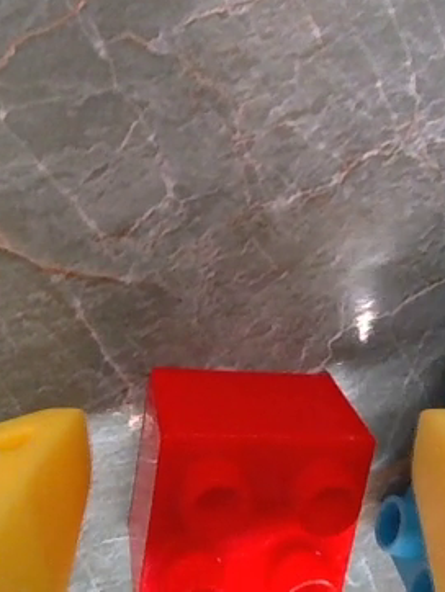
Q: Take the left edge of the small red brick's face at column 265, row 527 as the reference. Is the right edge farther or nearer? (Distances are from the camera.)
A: farther
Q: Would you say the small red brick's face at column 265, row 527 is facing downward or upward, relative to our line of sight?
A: downward
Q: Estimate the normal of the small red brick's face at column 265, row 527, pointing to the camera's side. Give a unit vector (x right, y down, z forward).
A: [0.18, 0.32, -0.93]
